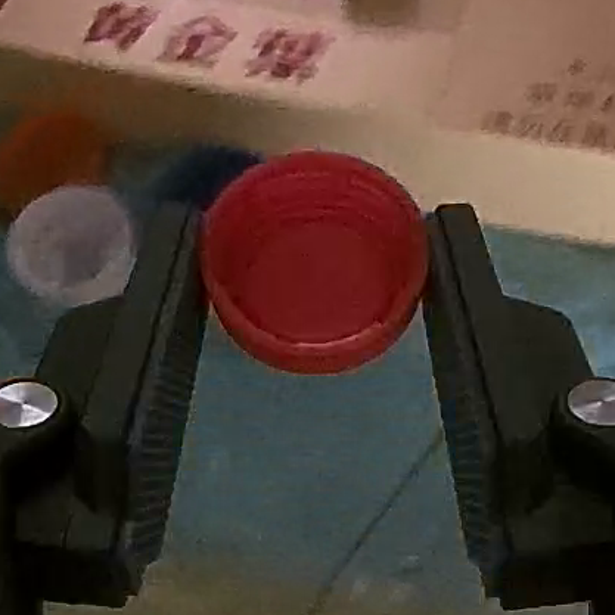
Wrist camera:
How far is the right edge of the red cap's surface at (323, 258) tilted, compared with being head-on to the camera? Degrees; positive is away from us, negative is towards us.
-10
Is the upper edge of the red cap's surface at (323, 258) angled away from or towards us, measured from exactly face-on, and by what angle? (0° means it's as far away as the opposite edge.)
6° away
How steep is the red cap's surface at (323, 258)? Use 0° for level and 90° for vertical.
28°
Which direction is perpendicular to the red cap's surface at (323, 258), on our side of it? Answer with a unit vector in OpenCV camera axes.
[-0.18, -0.05, -0.98]
